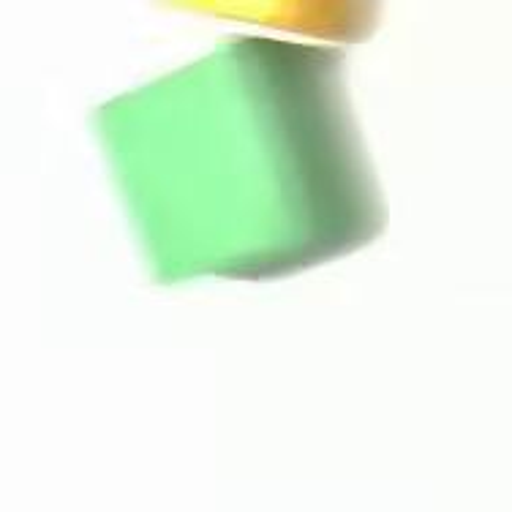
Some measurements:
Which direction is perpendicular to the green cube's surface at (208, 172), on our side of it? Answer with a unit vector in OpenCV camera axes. x=-0.37, y=0.06, z=-0.93
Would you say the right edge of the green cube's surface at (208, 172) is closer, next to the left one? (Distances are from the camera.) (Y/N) Y
